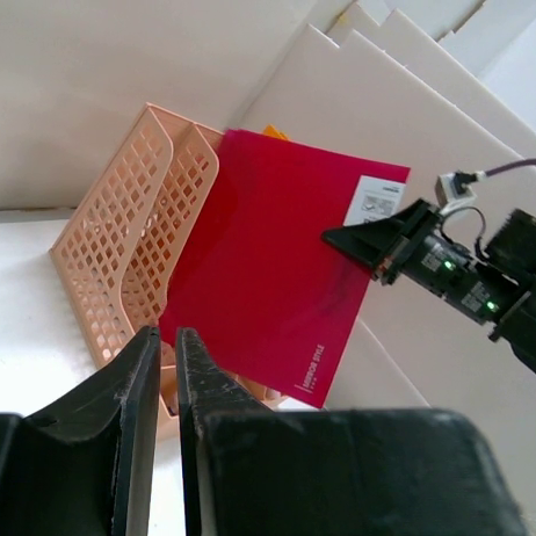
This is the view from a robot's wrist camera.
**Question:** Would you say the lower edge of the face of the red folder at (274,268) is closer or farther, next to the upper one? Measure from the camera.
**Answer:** closer

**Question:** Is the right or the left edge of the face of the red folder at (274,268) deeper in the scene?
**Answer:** the left edge

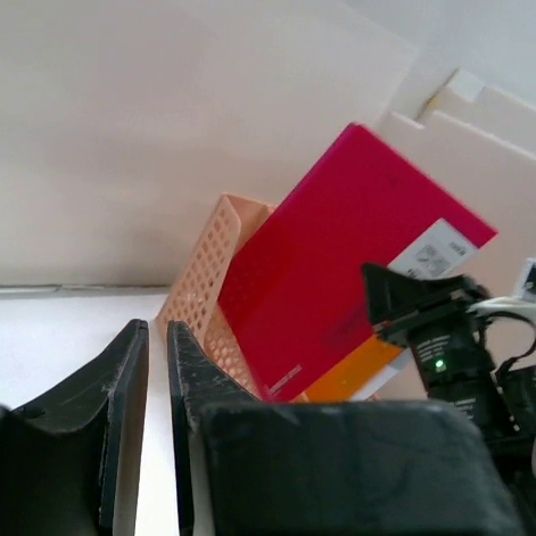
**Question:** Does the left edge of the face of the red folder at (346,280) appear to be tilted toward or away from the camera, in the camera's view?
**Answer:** away from the camera

